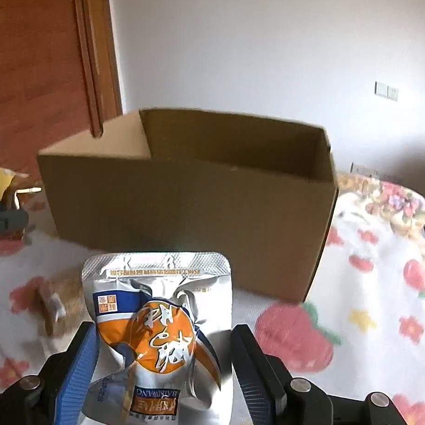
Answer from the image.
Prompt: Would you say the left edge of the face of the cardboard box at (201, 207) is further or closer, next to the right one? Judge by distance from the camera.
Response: Further.

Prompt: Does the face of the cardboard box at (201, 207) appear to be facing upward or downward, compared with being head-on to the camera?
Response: Down.

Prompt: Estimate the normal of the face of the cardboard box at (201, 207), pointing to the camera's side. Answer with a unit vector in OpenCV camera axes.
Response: x=-0.31, y=0.49, z=-0.81

